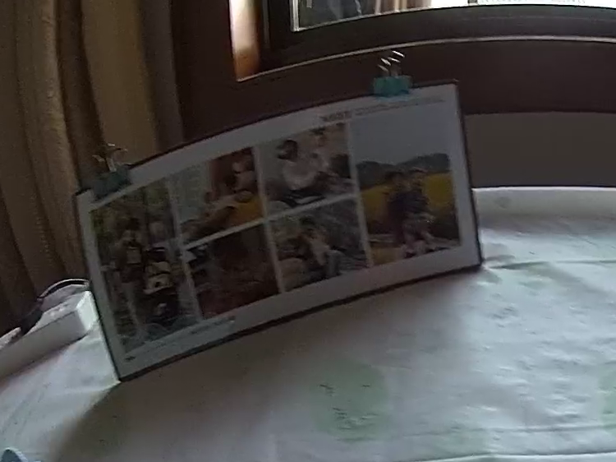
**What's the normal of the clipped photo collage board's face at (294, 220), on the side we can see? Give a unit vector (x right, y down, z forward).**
(-0.03, 0.02, -1.00)

